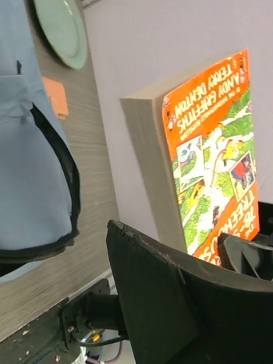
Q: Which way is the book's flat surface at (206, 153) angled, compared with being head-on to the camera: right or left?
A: right
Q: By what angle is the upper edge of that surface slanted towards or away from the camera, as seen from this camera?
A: towards by 7°
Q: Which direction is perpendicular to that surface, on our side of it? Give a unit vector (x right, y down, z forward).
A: [0.77, 0.12, -0.63]
